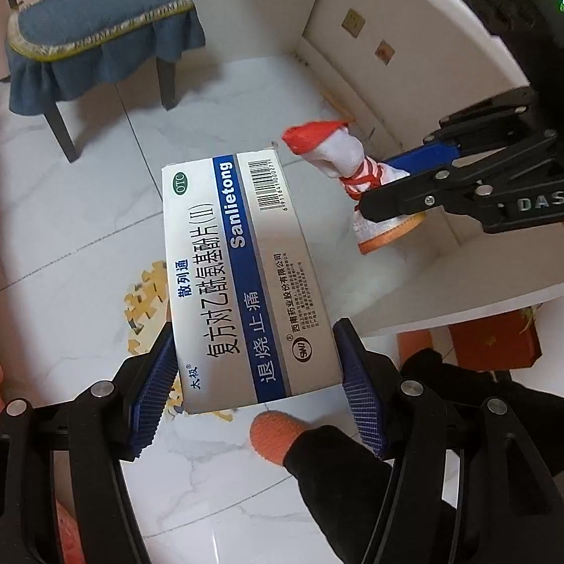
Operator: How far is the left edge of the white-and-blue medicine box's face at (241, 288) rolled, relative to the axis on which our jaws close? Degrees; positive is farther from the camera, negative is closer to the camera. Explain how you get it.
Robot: Normal (right, down, forward): [0.16, -0.38, -0.91]
Line between the fingertips: [0.99, 0.00, 0.10]
Result: -4
